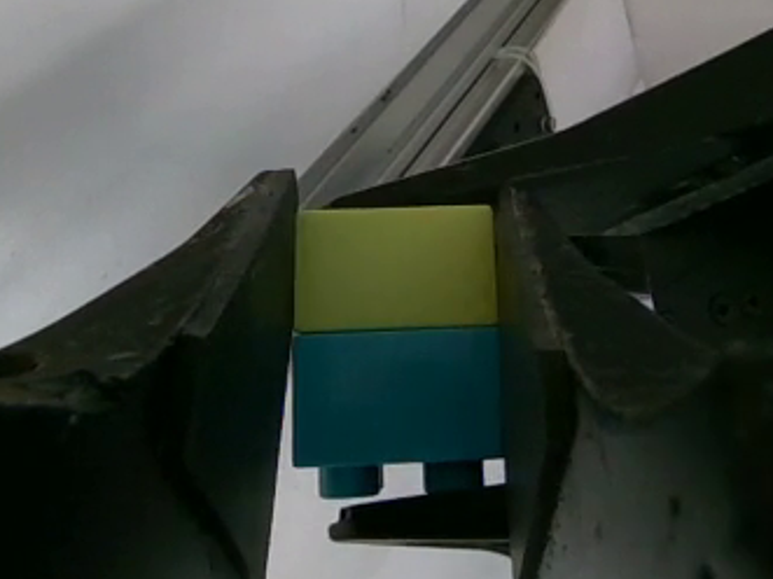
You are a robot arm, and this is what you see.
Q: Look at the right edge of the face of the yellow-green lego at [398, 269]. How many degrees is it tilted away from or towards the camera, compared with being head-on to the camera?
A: 3° away from the camera
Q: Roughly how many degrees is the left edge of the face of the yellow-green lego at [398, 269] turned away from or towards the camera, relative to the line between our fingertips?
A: 5° towards the camera
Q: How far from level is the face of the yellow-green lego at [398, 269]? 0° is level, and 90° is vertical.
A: 55°
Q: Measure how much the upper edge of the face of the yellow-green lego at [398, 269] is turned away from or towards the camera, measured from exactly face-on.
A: 5° away from the camera
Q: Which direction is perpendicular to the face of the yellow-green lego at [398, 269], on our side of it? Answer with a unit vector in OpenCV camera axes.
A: x=0.04, y=-0.06, z=-1.00
